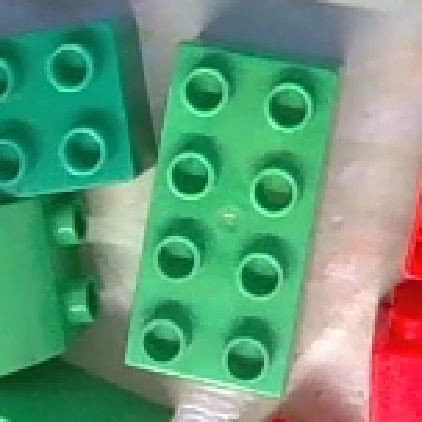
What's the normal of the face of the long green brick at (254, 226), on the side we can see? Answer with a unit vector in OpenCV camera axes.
[-0.18, 0.21, -0.96]
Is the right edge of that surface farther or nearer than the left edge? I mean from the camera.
nearer
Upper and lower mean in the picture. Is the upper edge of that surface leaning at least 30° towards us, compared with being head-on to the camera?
nope
